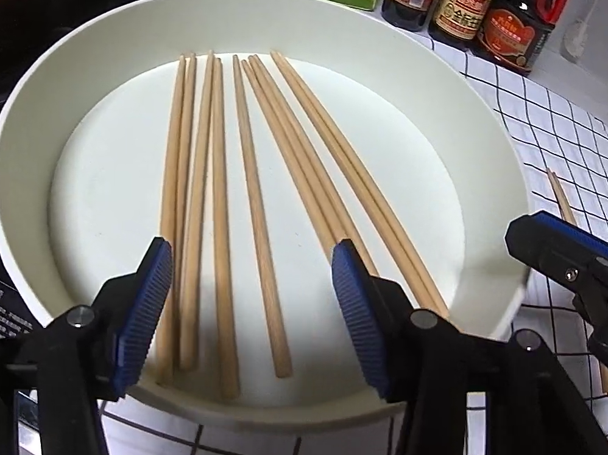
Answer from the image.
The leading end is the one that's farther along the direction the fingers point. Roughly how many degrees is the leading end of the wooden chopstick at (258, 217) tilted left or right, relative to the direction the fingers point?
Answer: Left by 8°
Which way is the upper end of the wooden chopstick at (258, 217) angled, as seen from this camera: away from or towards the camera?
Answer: Away
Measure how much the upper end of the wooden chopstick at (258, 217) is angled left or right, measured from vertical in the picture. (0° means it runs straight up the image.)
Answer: Left by 8°
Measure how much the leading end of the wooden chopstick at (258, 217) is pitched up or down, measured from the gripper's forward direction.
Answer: Up by 33°
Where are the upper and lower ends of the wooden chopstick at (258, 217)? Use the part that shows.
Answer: (234, 55) and (282, 377)
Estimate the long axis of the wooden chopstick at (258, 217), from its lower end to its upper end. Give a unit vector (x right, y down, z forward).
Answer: (-0.19, -0.86, 0.47)
